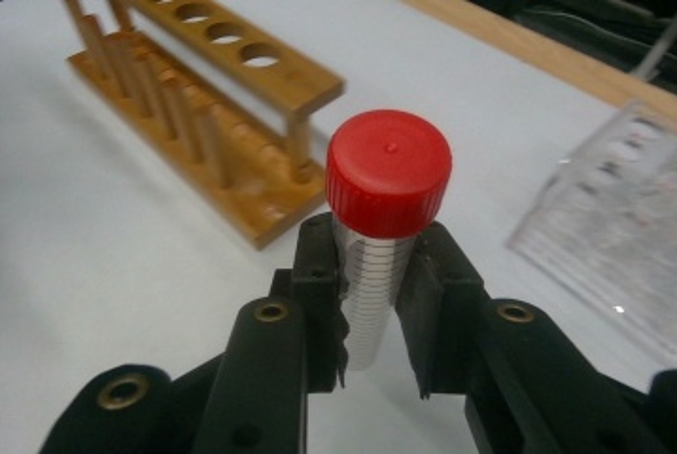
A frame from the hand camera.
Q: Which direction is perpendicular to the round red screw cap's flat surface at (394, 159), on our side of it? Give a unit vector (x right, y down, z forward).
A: (0.05, -0.52, -0.85)
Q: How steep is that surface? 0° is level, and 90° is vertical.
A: 5 deg.
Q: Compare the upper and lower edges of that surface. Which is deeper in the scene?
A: The upper edge.
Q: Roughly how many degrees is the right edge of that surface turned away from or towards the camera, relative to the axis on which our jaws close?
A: 1 deg away from the camera.
